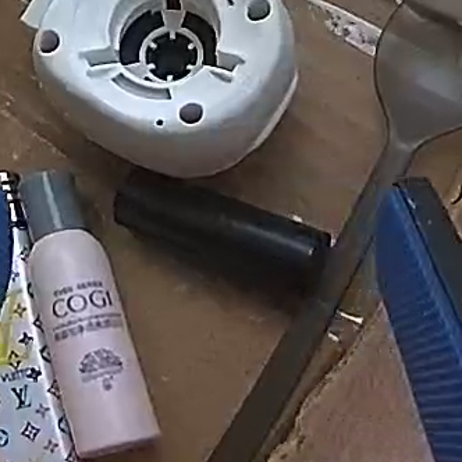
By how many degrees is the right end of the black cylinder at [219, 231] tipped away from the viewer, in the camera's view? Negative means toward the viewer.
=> -22
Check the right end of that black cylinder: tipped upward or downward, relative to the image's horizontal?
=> downward
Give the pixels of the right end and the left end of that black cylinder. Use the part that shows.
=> [325, 267] and [115, 192]
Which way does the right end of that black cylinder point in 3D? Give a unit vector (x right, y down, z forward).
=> (0.88, 0.32, -0.36)
